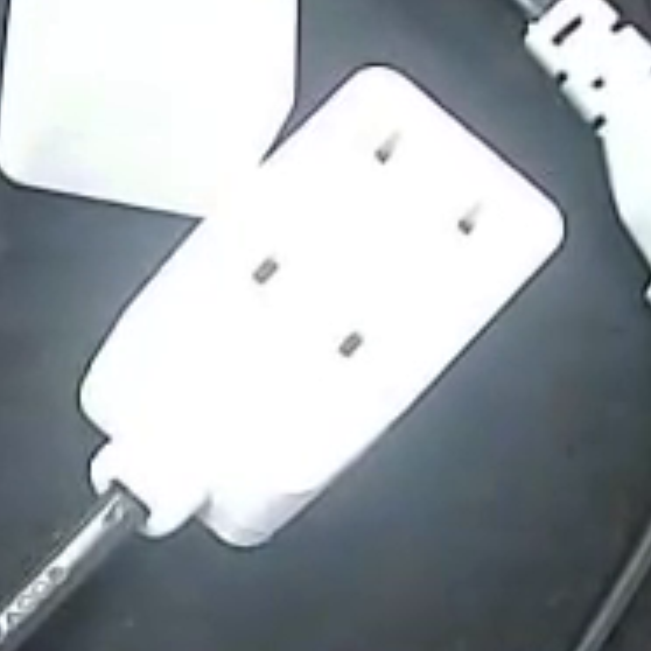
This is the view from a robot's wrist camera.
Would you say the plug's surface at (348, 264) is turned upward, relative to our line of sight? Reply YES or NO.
YES
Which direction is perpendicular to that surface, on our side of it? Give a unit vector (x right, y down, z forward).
(0.38, -0.46, -0.81)
